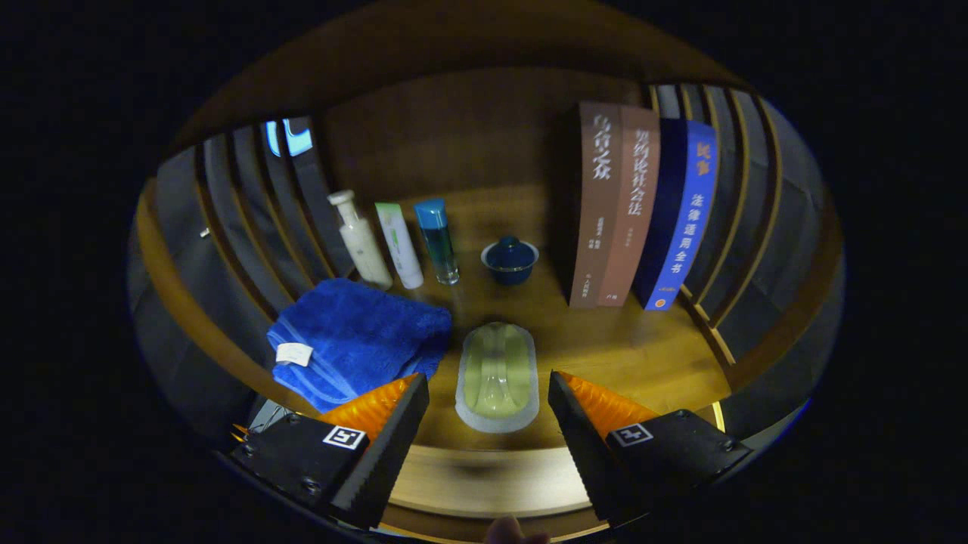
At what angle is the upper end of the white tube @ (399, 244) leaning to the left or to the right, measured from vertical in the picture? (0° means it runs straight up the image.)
left by 19 degrees
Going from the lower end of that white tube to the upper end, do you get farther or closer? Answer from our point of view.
closer
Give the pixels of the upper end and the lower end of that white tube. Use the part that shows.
(385, 200) and (415, 288)
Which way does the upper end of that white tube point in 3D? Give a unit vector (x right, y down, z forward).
x=-0.11, y=-0.83, z=-0.54
